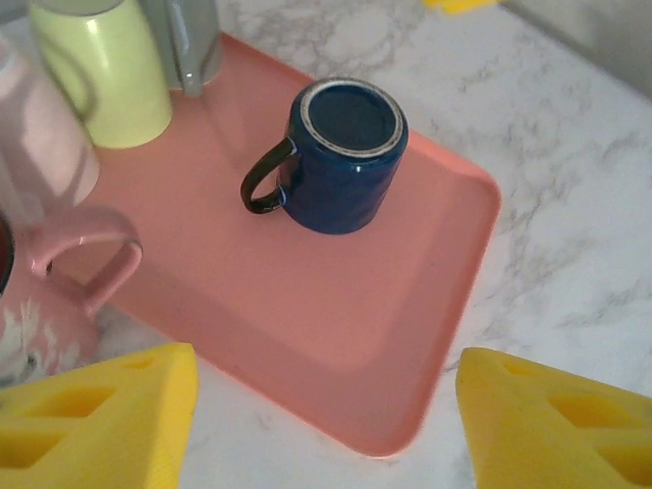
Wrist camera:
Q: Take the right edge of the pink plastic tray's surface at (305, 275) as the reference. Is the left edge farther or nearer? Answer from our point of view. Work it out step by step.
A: Normal (right, down, forward): x=0.18, y=-0.46, z=-0.87
Result: nearer
